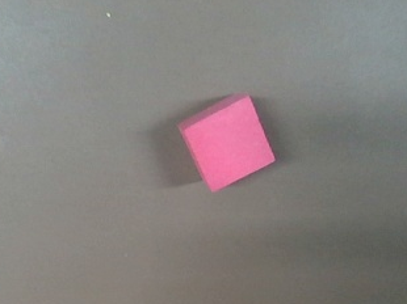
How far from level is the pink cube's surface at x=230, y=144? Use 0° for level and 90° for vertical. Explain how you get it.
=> Normal (right, down, forward): (0.11, 0.10, -0.99)
Up: (0.12, 0.12, -0.99)
Result: 1°
